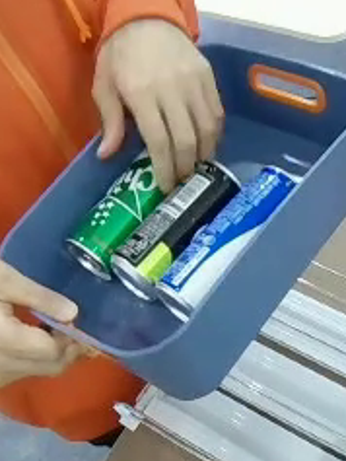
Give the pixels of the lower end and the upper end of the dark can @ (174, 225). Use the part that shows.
(121, 281) and (229, 171)

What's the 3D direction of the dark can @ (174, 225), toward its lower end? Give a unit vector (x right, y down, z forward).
[-0.67, 0.69, -0.26]

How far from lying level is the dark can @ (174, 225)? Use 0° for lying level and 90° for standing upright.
2°.

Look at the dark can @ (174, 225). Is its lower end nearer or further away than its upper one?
Nearer.

